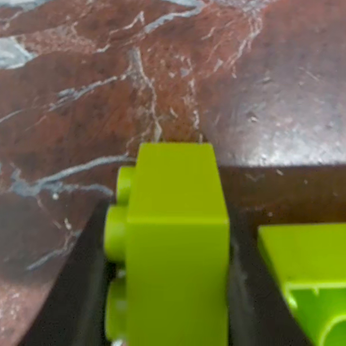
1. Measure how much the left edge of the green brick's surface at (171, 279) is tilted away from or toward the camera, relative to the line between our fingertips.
0°.
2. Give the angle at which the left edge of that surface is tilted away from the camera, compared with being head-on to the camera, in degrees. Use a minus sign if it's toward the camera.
-2
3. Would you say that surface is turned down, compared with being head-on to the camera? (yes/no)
Yes.
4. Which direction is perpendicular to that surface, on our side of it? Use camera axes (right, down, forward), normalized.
[0.03, 0.46, -0.89]
